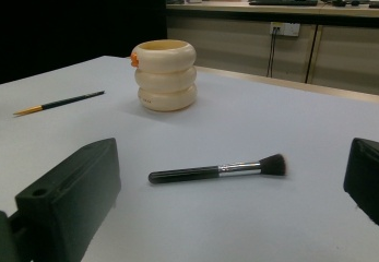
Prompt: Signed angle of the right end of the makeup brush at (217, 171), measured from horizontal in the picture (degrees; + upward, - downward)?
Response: 6

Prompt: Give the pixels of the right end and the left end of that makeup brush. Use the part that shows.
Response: (285, 163) and (149, 178)

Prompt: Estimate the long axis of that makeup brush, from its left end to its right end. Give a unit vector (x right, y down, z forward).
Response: (1.00, -0.09, 0.01)

